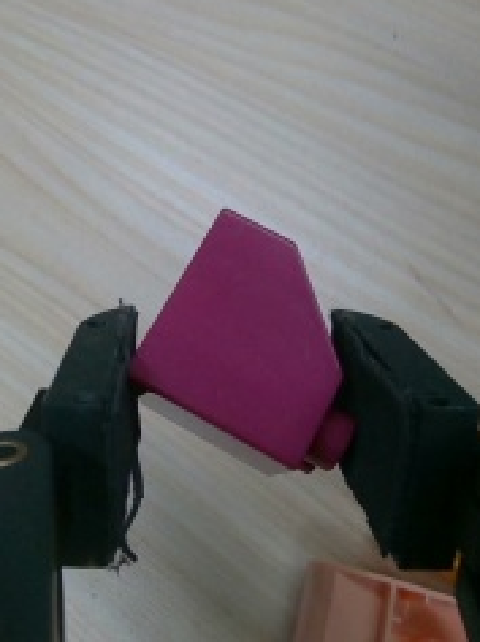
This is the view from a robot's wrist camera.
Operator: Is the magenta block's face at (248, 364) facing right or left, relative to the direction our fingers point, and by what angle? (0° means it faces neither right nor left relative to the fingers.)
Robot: Right by 2 deg.
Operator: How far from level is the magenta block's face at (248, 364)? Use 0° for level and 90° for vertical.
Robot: 8 deg.
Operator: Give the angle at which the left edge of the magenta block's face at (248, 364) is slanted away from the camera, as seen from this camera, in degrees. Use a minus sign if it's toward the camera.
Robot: -8
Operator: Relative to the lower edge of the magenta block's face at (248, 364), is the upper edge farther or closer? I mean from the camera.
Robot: Farther.
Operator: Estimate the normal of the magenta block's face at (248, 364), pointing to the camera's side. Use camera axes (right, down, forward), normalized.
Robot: x=0.12, y=-0.29, z=-0.95
